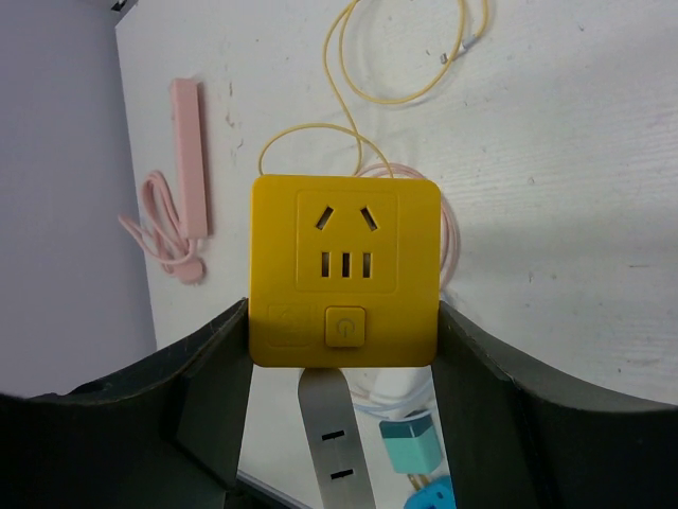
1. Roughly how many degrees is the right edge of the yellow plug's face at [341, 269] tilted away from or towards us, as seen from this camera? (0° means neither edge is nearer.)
Away by 3°
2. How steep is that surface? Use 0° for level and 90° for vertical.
47°
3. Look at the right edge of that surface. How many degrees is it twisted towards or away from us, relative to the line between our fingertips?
Away by 4°
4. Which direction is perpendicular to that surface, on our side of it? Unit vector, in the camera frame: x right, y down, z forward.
[0.05, -0.03, -1.00]
